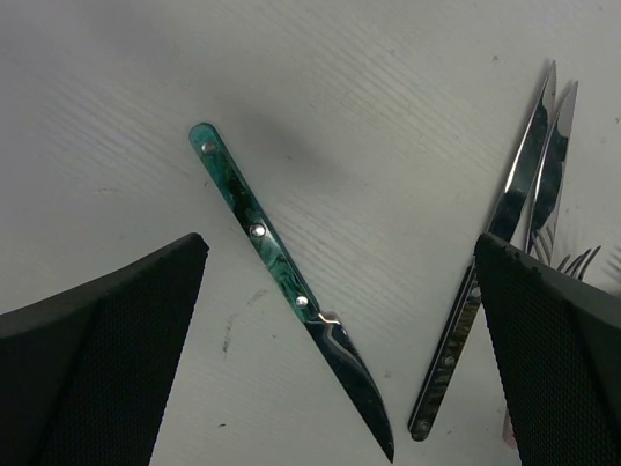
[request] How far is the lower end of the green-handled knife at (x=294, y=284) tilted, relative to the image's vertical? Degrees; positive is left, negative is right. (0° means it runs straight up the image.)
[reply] -32
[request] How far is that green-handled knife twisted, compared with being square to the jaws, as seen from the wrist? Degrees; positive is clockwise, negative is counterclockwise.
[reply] -29
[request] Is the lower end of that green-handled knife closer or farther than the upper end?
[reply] Farther
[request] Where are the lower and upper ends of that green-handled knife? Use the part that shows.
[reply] (x=402, y=453) and (x=194, y=126)
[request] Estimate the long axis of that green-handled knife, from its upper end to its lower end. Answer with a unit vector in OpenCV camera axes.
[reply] [0.48, 0.80, 0.36]
